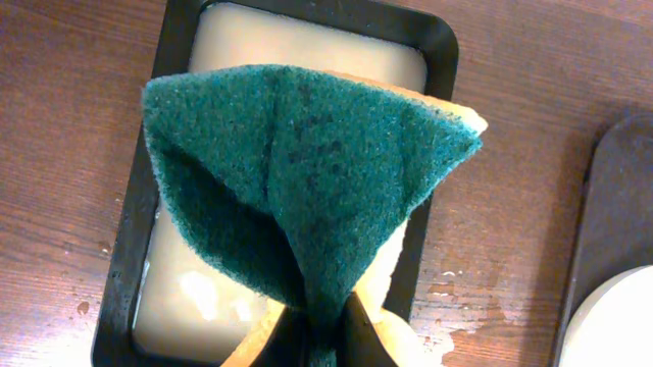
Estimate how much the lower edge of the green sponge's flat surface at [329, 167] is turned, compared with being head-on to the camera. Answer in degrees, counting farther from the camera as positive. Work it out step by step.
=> Normal (right, down, forward): (0.00, -0.01, -1.00)
Result: -3
